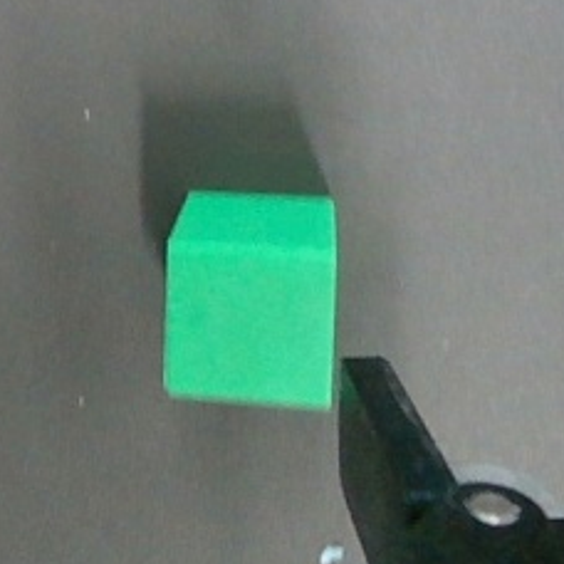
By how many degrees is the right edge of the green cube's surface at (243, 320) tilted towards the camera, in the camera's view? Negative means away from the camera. 5
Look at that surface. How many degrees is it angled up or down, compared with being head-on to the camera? 22° down
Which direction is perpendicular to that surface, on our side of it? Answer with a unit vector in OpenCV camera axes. [-0.04, 0.33, -0.94]
